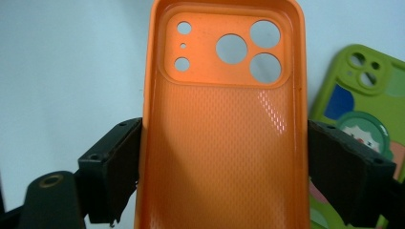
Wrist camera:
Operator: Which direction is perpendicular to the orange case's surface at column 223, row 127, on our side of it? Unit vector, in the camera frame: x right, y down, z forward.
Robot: x=-0.01, y=-0.12, z=-0.99
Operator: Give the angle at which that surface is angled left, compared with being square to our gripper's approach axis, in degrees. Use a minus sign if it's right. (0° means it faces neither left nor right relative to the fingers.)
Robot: 1
